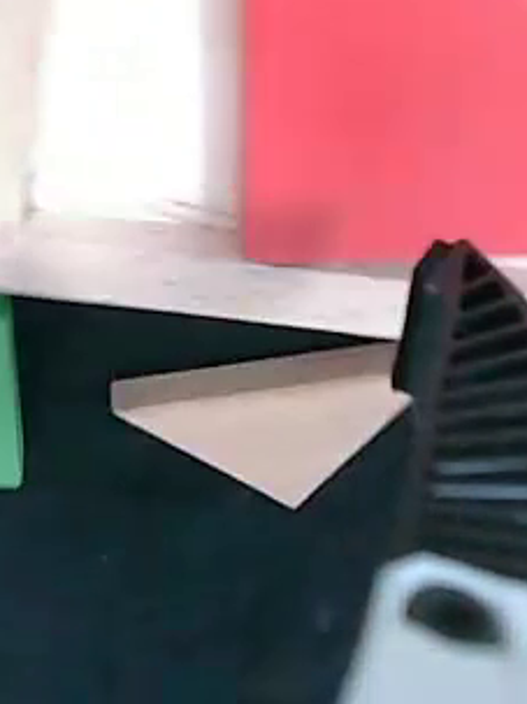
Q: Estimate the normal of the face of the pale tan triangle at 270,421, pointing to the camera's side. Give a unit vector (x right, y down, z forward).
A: (0.15, 0.67, -0.73)
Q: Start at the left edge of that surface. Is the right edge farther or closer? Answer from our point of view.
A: Farther
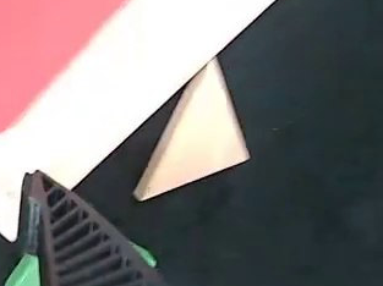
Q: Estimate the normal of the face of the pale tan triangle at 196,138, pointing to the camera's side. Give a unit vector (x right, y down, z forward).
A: (0.37, 0.31, -0.87)
